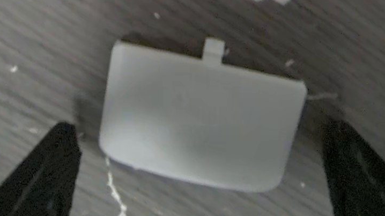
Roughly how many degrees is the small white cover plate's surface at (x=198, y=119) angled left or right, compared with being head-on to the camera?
4° left
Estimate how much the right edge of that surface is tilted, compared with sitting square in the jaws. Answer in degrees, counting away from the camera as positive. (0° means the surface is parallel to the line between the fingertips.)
-3
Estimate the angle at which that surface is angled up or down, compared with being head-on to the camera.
40° down
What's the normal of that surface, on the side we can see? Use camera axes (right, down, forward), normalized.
[-0.07, 0.63, -0.78]
